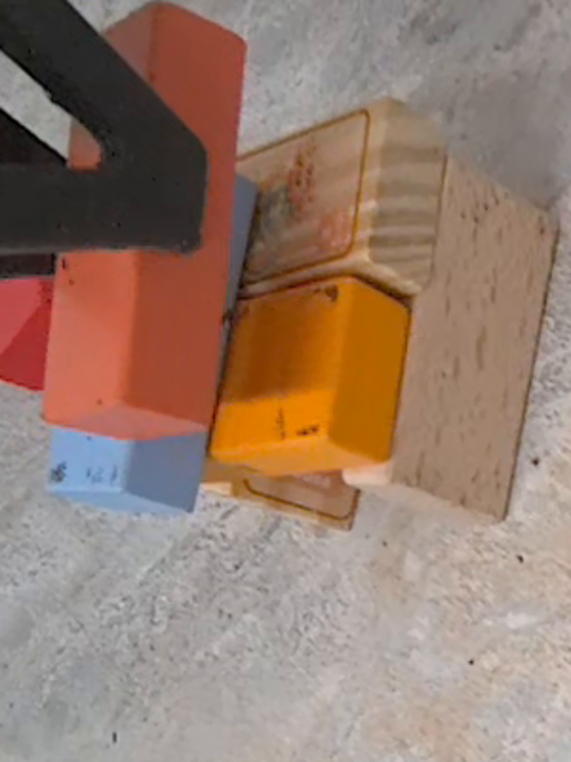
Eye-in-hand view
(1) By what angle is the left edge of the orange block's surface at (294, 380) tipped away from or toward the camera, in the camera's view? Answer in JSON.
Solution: {"direction": "away", "degrees": 55}
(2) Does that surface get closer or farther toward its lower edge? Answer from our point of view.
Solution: closer
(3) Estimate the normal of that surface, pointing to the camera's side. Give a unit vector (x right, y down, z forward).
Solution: (-0.79, -0.29, -0.54)
